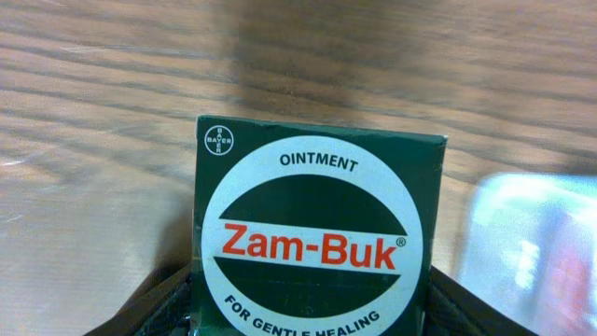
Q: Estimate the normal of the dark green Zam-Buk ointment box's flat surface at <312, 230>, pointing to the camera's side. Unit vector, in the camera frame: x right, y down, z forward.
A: [-0.03, 0.03, -1.00]
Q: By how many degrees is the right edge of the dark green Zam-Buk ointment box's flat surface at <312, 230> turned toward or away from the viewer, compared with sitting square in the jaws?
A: toward by 1°
